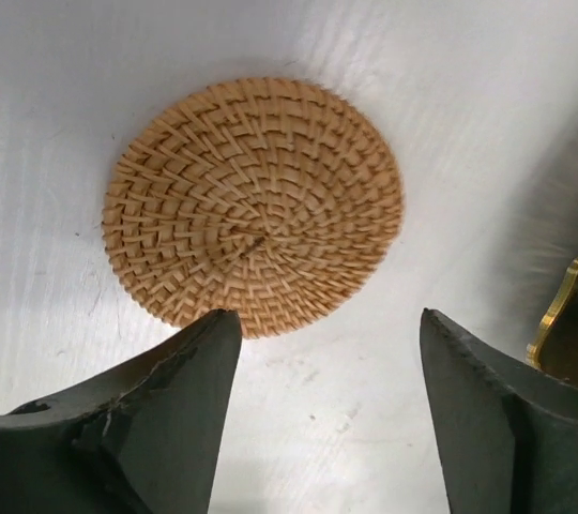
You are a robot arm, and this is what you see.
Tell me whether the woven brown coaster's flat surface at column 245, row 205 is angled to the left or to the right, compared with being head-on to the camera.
Right
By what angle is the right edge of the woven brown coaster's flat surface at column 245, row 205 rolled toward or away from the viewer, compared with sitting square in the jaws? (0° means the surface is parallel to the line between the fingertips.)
Away by 16 deg
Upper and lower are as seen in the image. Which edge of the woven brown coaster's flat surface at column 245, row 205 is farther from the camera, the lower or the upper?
Lower
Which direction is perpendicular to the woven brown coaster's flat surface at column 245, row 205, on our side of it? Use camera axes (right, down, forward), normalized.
(0.20, 0.58, -0.79)
